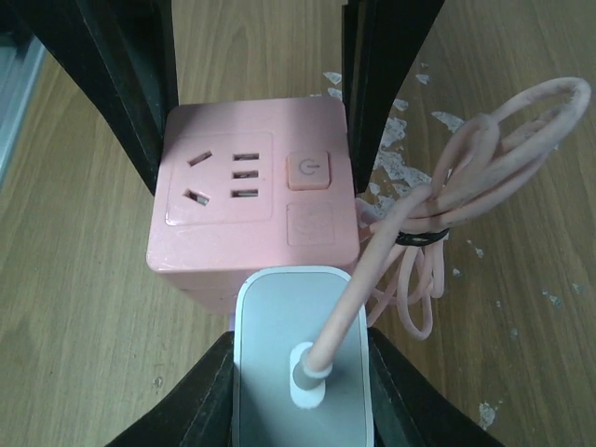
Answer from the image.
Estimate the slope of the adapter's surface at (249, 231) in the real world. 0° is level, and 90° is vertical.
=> 3°
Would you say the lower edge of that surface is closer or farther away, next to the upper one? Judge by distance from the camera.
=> Closer
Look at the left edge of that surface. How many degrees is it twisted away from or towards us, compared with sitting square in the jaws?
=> Away by 2°
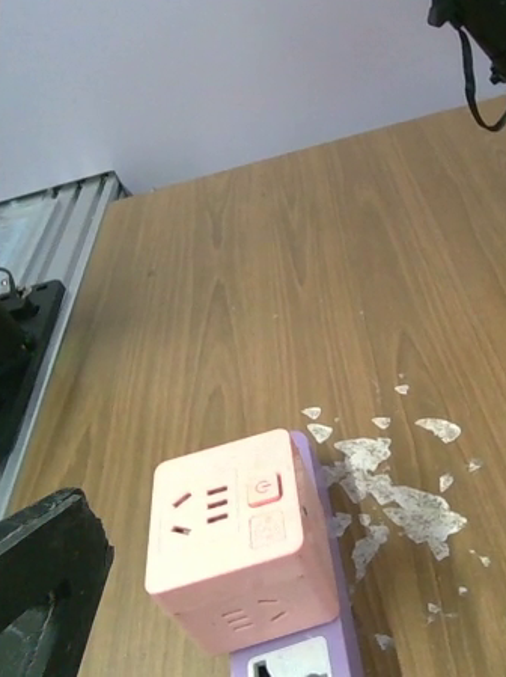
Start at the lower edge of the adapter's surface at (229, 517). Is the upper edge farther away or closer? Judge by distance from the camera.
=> Farther away
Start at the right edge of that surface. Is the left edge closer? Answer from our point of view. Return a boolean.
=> False
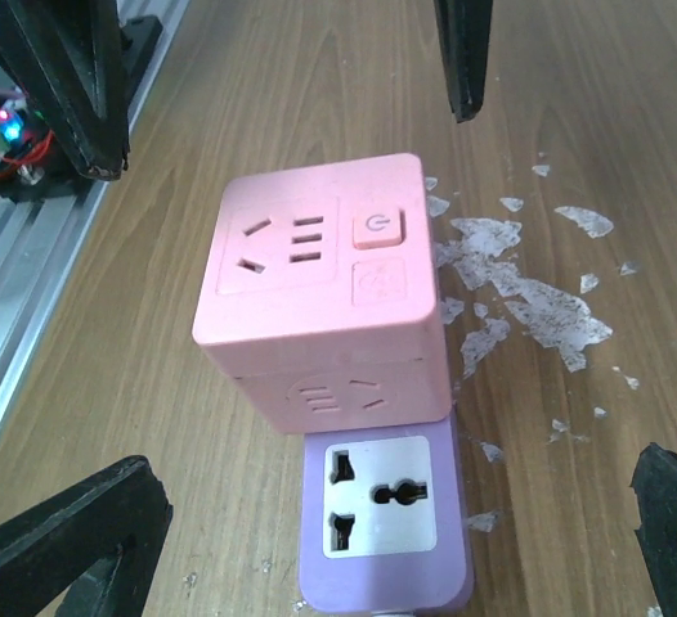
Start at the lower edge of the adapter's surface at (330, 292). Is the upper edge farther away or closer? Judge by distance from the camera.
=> Farther away
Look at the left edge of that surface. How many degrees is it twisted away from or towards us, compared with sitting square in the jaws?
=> Away by 8°
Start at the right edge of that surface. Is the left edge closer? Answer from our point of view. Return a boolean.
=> False
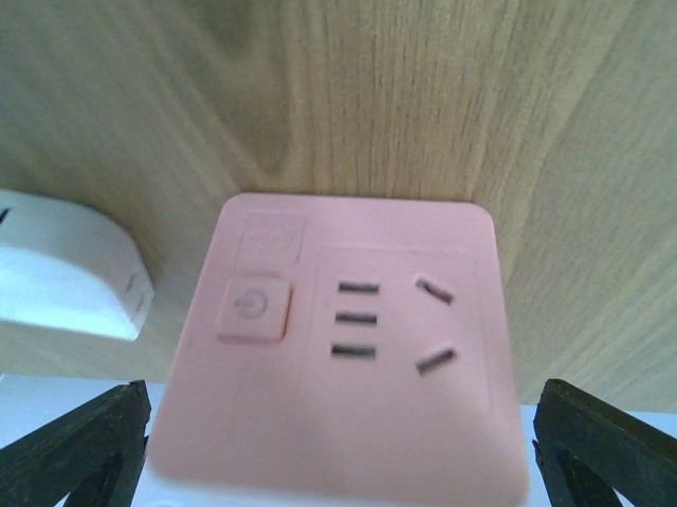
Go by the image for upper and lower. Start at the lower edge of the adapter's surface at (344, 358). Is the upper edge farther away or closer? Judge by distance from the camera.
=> Farther away
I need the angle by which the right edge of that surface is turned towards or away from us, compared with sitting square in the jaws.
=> 0°
